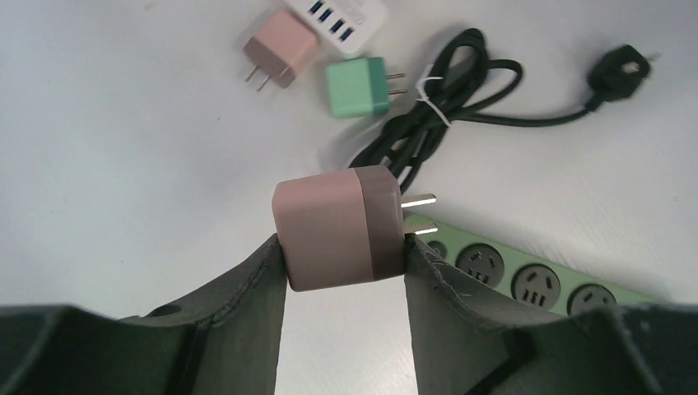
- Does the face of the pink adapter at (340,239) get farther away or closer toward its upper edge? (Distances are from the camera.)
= Closer
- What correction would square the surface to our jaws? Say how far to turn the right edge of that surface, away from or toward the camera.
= Turn it 3 degrees toward the camera
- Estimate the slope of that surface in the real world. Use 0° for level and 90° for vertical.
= 19 degrees
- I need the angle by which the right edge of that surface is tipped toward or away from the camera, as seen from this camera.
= 2 degrees away from the camera
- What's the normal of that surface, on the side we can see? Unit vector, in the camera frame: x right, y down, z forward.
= (0.06, 0.31, -0.95)
